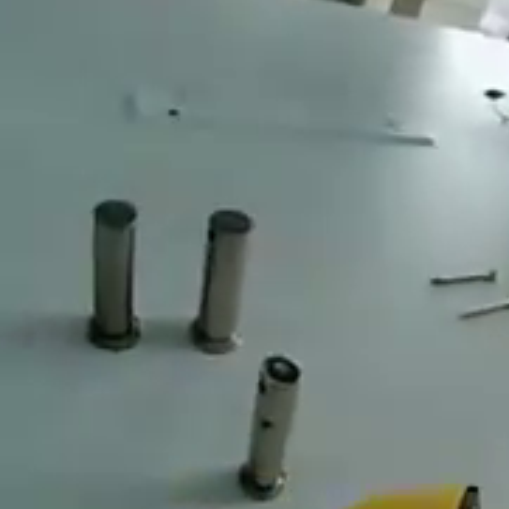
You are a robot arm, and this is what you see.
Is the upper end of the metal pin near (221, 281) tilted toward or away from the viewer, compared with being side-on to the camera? Toward the viewer.
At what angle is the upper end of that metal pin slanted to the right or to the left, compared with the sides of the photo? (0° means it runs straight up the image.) To the right by 8 degrees.
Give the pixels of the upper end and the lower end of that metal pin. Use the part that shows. (233, 210) and (213, 353)
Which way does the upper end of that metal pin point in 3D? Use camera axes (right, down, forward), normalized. [0.16, -0.82, -0.55]
